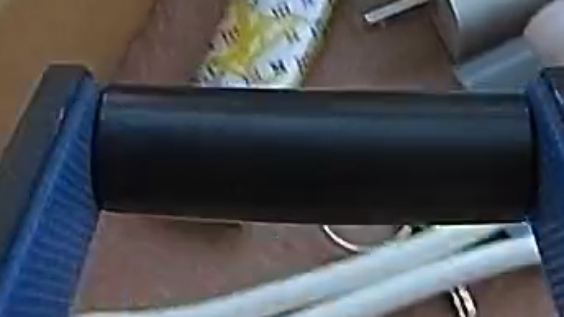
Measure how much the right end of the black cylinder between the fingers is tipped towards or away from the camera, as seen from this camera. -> 2 degrees towards the camera
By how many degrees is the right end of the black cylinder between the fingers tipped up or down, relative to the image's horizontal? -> 1 degree down
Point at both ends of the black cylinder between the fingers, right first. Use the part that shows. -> (535, 160) and (94, 149)
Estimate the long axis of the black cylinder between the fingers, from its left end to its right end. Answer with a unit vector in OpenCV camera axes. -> (1.00, 0.03, -0.07)
